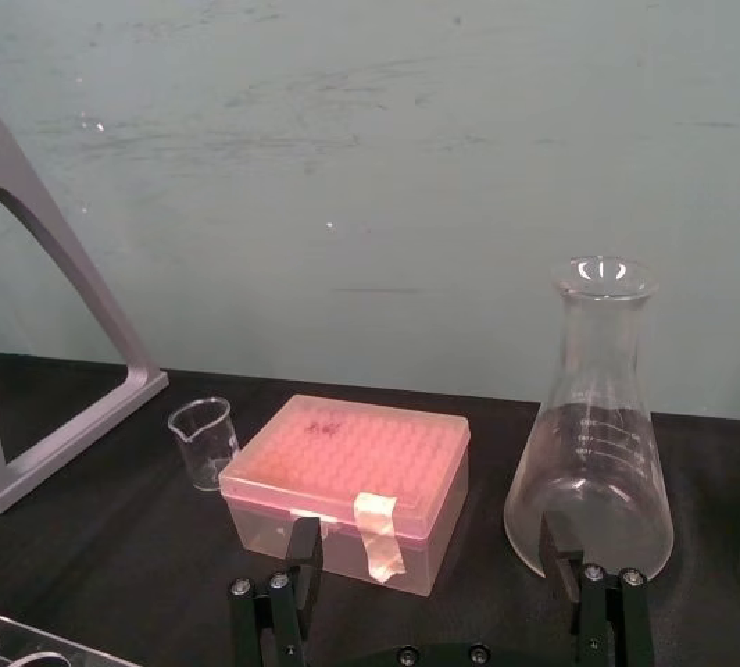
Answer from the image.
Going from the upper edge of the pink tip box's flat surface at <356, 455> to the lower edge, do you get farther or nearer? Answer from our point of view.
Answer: Nearer
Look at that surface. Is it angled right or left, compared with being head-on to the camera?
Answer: Left
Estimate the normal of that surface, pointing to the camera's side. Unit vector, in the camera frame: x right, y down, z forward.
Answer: (-0.14, -0.86, -0.48)
